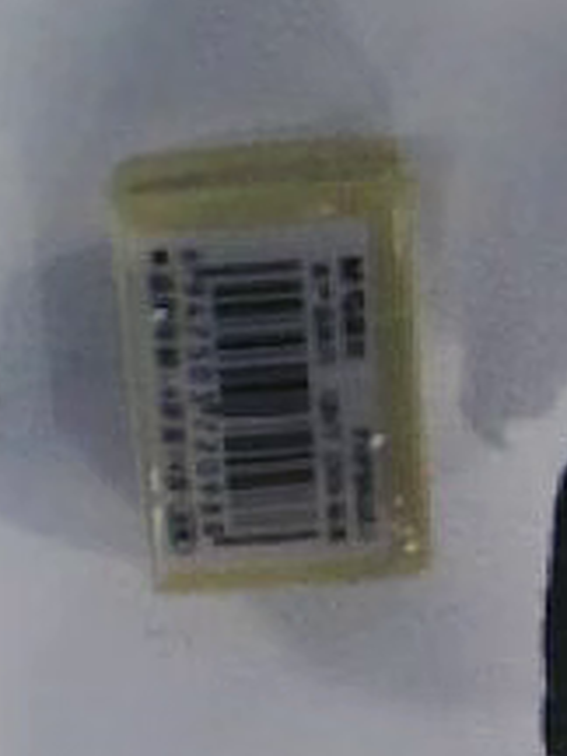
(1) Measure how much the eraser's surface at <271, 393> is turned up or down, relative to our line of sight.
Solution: 21° down
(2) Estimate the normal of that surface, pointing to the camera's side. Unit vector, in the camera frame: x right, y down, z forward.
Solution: [0.02, 0.36, -0.93]
